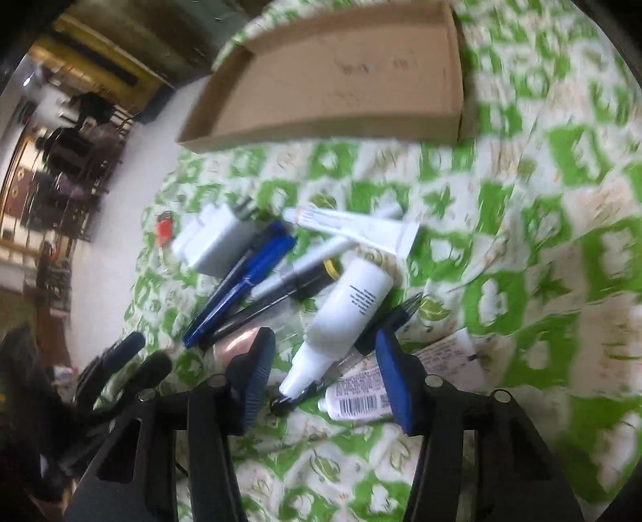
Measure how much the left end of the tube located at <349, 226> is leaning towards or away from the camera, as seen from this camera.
32 deg away
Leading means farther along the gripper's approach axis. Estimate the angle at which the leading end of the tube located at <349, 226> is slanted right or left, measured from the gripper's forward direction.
53 deg left
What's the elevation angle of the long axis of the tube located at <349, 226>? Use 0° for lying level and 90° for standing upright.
7 deg
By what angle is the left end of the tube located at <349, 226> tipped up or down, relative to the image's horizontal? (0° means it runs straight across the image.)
15 deg up
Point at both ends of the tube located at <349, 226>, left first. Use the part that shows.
<283, 210> and <415, 244>
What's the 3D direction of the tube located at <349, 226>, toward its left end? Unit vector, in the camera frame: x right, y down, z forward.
[-0.79, -0.29, 0.55]
